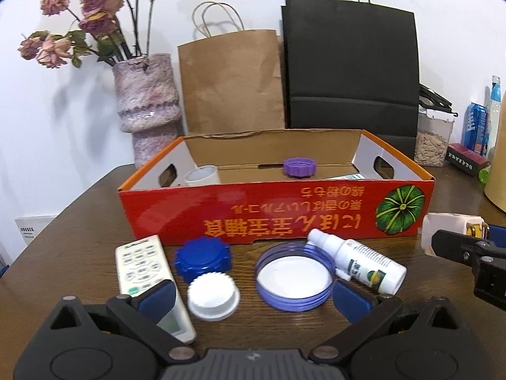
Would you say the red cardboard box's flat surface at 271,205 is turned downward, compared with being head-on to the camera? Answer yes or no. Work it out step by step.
Normal (right, down, forward): x=-0.04, y=0.47, z=-0.88
Result: Yes
